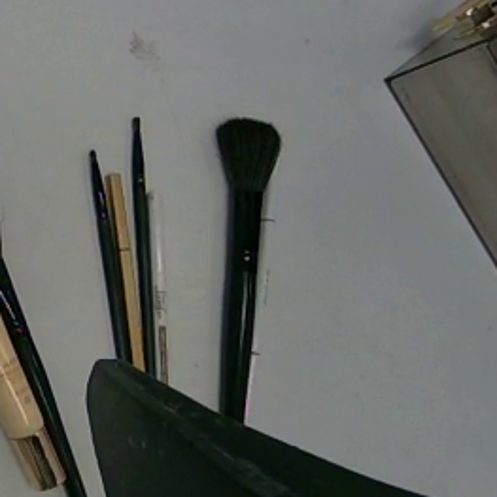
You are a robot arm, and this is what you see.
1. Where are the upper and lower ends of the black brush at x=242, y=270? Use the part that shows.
x=250, y=119 and x=233, y=420
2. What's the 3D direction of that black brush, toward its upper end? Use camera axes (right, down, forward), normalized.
x=0.04, y=-0.99, z=0.13
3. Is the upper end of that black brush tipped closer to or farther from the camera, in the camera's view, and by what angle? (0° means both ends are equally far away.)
6° farther
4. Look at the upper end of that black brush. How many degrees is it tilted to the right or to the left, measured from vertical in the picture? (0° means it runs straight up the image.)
3° right
